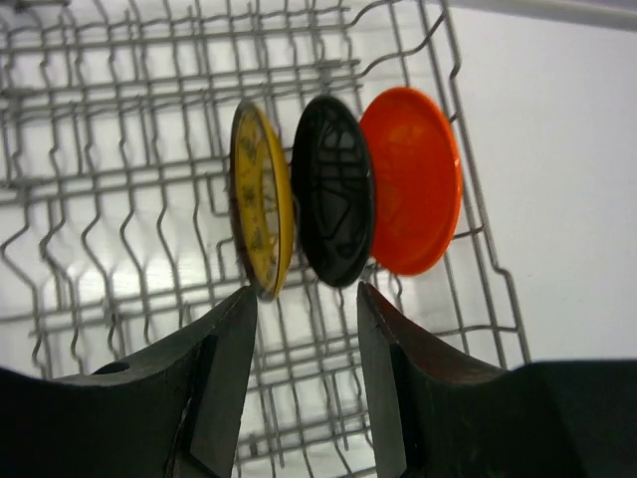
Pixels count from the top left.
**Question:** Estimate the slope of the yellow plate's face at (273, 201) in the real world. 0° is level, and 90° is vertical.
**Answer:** 79 degrees

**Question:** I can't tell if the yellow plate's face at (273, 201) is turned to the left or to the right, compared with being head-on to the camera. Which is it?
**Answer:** left

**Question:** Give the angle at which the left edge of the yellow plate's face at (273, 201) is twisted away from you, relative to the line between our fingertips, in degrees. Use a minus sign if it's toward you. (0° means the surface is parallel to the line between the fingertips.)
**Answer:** 68

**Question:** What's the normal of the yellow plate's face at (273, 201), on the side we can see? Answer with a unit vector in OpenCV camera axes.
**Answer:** x=-0.93, y=0.10, z=-0.36

